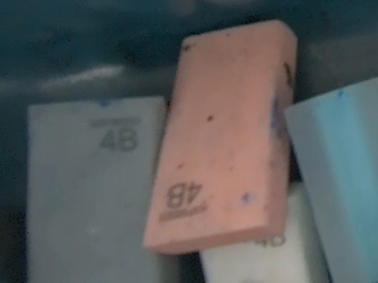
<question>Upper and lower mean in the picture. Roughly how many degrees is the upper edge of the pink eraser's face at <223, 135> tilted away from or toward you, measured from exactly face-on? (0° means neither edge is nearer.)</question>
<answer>away from me by 24 deg</answer>
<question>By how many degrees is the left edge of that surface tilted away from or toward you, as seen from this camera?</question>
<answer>away from me by 29 deg</answer>
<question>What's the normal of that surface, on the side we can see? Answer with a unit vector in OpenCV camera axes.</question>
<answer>[-0.50, -0.35, -0.79]</answer>
